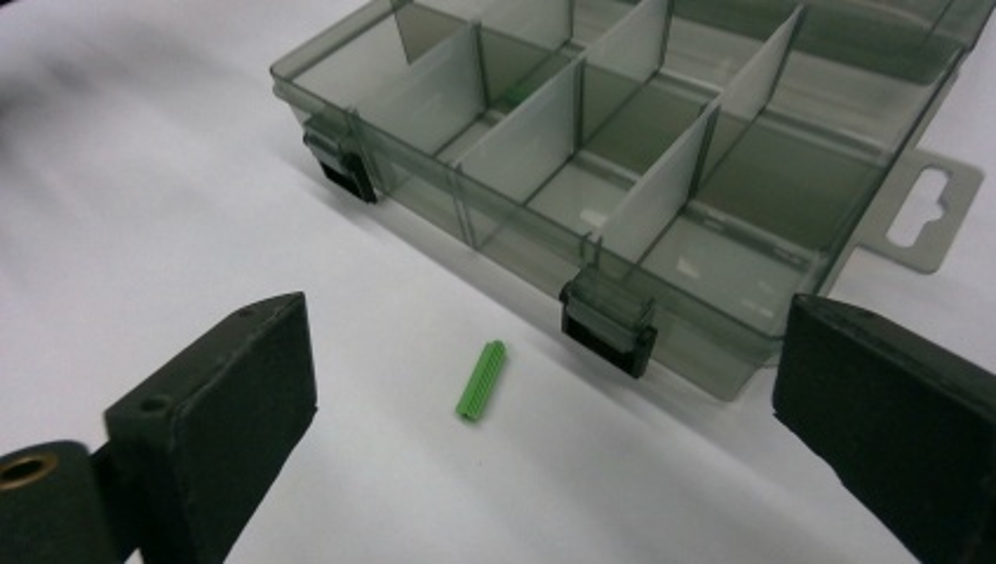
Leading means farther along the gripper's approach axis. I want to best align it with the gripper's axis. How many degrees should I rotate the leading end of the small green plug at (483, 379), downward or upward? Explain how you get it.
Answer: Ends: upper (500, 340); lower (465, 420)
Axis, lower to upper (right, down, forward): (0.38, -0.80, 0.47)
Fingers: (-0.01, -0.30, 0.96)
Result: turn it 43° down
